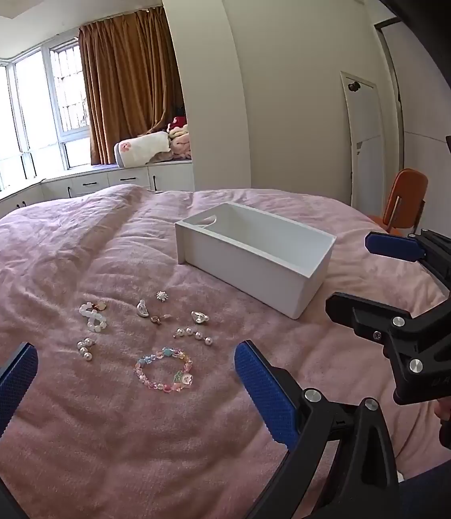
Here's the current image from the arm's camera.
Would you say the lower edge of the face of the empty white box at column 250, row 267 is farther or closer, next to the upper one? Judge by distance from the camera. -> Farther
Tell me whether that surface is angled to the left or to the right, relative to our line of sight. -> To the left
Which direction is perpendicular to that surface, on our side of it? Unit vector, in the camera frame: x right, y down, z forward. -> [-0.62, 0.49, -0.62]
